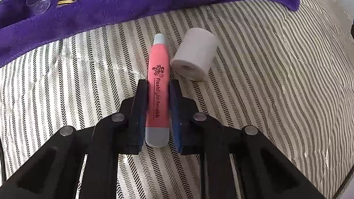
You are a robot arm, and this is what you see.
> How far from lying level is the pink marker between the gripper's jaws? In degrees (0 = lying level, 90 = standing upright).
1 deg
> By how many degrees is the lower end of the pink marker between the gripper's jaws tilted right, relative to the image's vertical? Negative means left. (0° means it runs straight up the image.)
-1
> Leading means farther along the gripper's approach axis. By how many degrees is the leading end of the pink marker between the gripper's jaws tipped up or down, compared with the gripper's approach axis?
Up by 45 deg
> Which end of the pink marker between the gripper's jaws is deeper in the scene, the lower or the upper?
Upper
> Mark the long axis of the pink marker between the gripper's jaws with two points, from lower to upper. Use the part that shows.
158,147 and 159,33
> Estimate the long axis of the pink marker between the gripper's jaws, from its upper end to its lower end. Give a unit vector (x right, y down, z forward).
(0.03, 0.98, -0.17)
